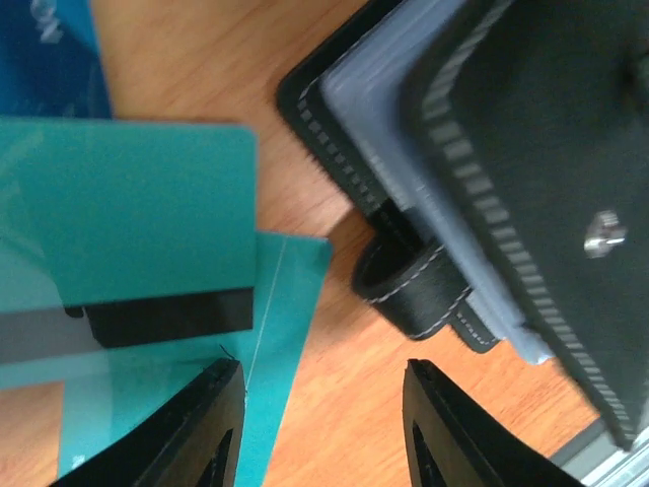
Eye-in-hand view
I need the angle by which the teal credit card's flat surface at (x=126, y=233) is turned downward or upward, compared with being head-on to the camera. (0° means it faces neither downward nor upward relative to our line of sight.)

Down by 25°

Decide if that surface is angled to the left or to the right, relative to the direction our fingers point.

Right

